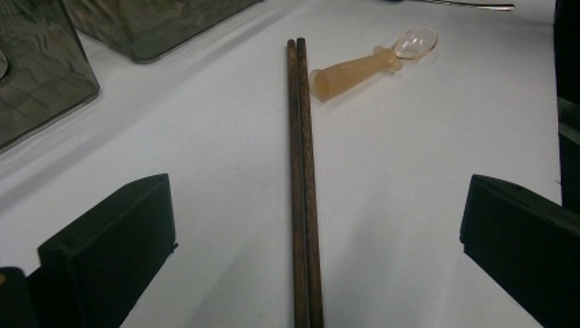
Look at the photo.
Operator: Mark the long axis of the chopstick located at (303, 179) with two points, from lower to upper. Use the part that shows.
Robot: (308, 327) and (297, 39)
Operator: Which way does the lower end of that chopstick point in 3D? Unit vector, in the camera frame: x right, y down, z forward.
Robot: [0.00, 0.79, -0.61]
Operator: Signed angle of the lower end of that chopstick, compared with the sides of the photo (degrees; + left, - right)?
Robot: -2
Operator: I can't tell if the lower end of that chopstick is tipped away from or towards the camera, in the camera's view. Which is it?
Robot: Towards the camera
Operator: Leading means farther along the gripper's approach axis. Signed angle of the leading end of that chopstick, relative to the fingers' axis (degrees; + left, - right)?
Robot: 1
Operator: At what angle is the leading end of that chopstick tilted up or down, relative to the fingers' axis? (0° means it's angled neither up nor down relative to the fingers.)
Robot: Up by 34 degrees
